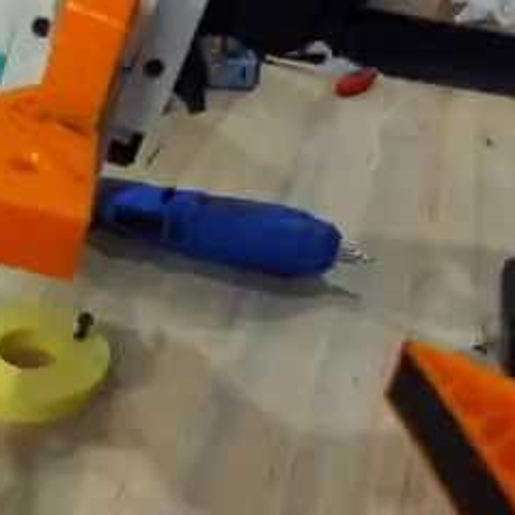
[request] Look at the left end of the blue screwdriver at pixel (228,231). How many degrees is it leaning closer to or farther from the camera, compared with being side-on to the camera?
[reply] farther from the camera by 6°
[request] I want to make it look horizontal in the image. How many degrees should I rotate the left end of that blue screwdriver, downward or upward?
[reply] turn it downward by 12°
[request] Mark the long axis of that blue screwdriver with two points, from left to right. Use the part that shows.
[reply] (95,203) and (371,262)
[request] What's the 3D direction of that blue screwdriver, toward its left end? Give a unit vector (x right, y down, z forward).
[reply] (-0.97, -0.23, 0.07)
